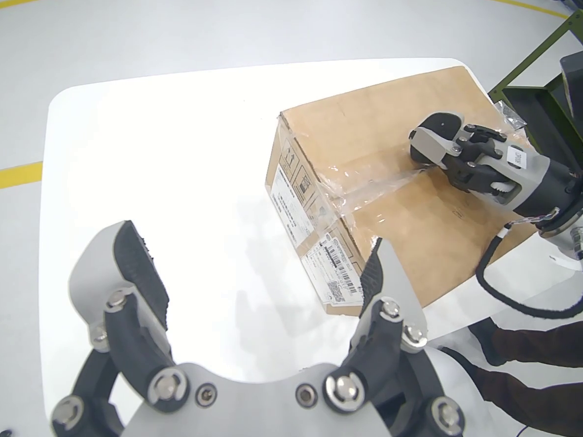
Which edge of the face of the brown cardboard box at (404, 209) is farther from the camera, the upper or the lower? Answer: the upper edge
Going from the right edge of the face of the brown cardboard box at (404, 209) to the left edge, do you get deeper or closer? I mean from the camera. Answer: closer
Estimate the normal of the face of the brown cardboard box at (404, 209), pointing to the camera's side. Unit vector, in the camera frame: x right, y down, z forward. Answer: x=0.22, y=-0.34, z=-0.91
